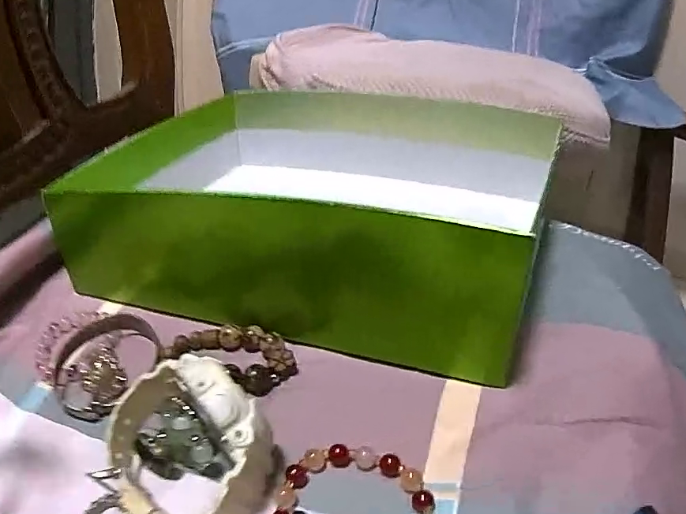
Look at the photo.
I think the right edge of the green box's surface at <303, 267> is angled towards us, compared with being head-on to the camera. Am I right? yep
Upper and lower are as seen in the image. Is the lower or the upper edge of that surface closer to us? the upper edge
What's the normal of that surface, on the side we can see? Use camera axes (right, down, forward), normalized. x=-0.41, y=0.48, z=-0.77
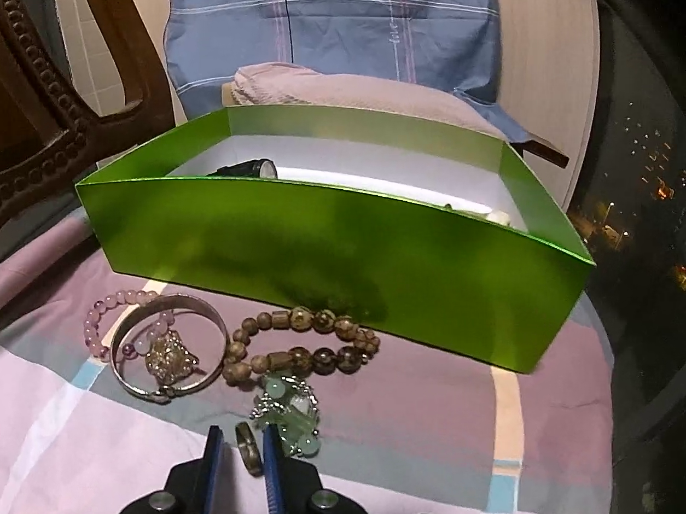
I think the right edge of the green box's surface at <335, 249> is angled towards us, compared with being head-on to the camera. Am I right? yep
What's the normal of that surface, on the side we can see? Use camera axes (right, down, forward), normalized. x=-0.23, y=0.55, z=-0.80
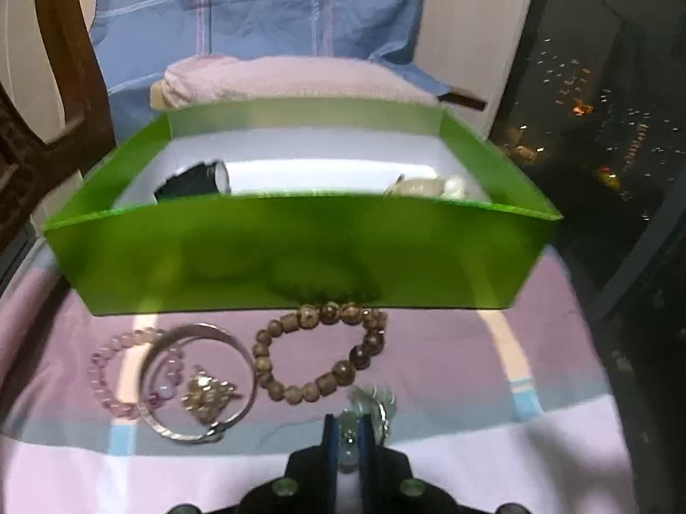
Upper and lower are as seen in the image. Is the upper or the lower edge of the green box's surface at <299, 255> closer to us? the upper edge
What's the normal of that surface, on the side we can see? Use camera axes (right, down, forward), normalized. x=0.07, y=0.65, z=-0.76
